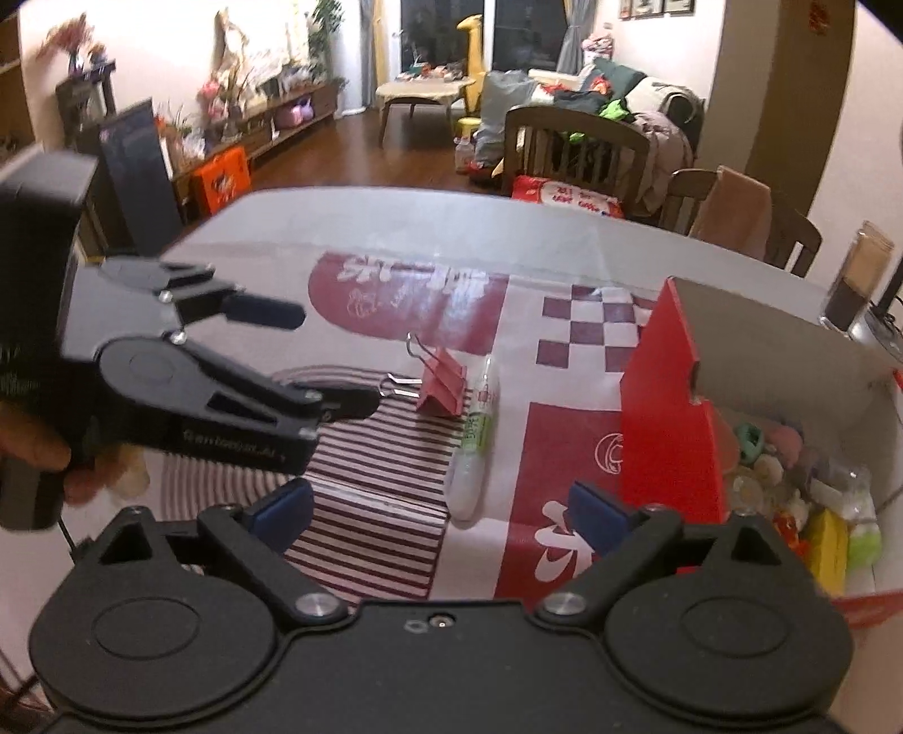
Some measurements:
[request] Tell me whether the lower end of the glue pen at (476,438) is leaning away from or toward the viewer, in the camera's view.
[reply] toward
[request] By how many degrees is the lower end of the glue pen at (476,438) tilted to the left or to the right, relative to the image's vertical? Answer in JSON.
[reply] {"direction": "left", "degrees": 13}
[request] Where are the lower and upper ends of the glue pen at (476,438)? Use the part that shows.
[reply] (456,520) and (494,355)
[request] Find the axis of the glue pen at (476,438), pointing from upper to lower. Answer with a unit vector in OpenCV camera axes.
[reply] (-0.22, 0.67, -0.71)
